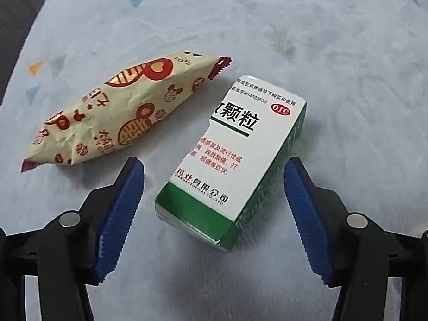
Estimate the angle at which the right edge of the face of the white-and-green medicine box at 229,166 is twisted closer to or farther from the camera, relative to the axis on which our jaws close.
8° closer.

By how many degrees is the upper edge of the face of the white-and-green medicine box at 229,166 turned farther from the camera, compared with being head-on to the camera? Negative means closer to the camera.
19

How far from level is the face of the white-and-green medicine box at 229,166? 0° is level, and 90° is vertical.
1°.

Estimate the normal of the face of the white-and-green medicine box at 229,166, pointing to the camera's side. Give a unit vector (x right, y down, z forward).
x=-0.13, y=-0.34, z=-0.93

